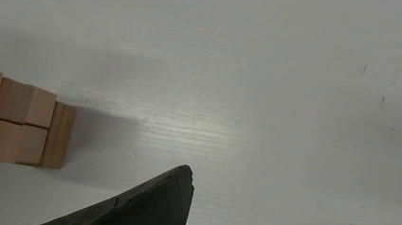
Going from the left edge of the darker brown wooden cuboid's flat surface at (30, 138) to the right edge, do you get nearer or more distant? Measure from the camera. More distant
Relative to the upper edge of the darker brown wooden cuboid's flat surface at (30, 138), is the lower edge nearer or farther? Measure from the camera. Farther
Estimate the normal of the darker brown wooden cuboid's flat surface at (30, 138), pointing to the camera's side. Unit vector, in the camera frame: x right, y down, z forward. (0.95, 0.14, -0.27)
